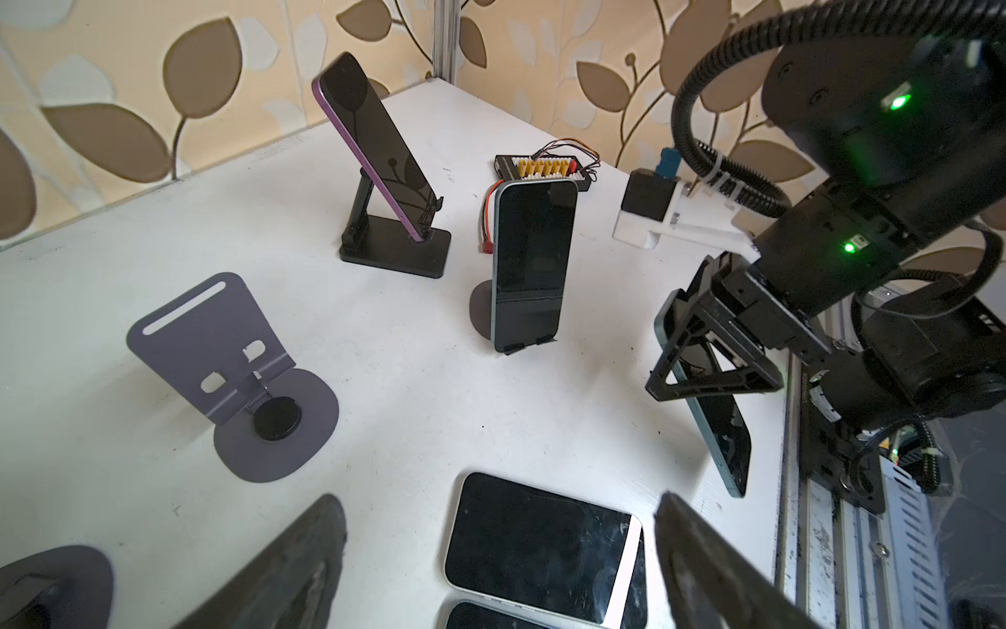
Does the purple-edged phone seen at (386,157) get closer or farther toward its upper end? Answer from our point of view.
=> Closer.
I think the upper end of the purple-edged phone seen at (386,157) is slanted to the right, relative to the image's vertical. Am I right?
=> Nope.
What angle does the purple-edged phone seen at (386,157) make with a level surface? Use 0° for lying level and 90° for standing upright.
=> 57 deg.
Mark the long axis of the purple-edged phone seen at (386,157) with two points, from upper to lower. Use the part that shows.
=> (326,64) and (435,232)
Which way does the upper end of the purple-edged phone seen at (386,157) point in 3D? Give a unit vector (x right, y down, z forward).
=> x=-0.39, y=-0.60, z=-0.70
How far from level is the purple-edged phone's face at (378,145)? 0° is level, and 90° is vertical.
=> 57 deg.
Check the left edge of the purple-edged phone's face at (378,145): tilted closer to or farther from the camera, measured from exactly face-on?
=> Closer to the camera.
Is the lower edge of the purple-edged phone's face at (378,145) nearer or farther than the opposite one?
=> Nearer.
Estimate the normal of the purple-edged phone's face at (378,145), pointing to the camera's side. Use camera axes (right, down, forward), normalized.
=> x=0.92, y=-0.18, z=-0.36
